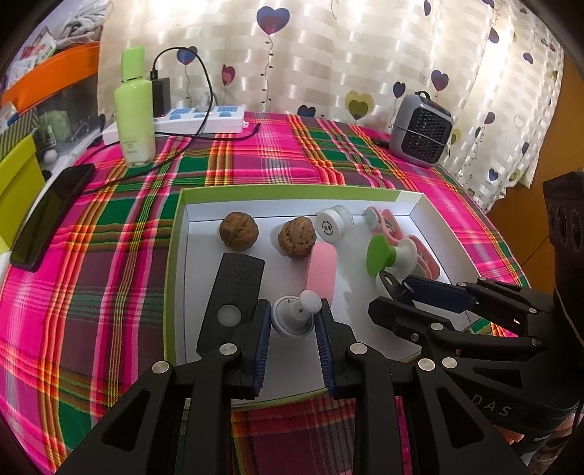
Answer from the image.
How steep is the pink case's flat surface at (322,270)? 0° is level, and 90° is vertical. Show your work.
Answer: Normal (right, down, forward): [0.19, -0.58, -0.79]
Up: [0.17, -0.66, -0.73]
Result: 6 degrees
